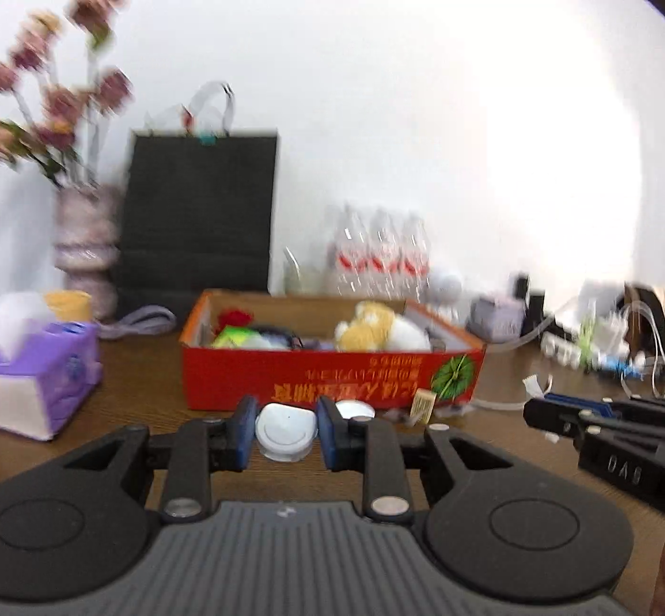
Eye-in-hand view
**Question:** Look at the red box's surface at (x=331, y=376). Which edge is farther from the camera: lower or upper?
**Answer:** Lower.

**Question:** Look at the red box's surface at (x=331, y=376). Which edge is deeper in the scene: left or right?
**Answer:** Right.

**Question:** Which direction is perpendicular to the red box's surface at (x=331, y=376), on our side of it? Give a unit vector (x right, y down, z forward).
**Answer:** x=0.22, y=0.30, z=-0.93

